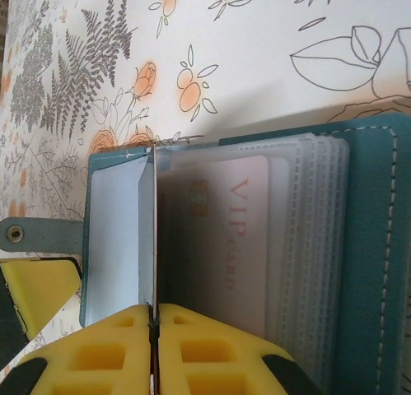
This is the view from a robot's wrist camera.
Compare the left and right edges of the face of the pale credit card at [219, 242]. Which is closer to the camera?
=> right
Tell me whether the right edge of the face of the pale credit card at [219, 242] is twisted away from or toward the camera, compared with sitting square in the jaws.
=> toward
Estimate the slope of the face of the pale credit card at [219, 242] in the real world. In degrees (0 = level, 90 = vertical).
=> 1°
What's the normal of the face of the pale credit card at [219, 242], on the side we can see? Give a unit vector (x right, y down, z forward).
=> x=-0.70, y=-0.06, z=-0.71
